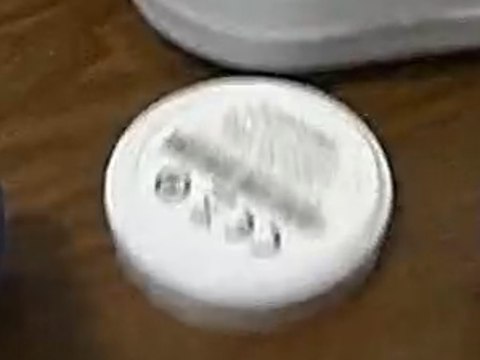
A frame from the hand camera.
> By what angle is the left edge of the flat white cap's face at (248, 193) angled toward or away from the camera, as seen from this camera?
0°
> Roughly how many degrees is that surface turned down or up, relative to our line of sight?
up by 36°
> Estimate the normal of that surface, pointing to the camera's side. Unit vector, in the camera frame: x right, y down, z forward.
x=-0.01, y=-0.59, z=-0.81
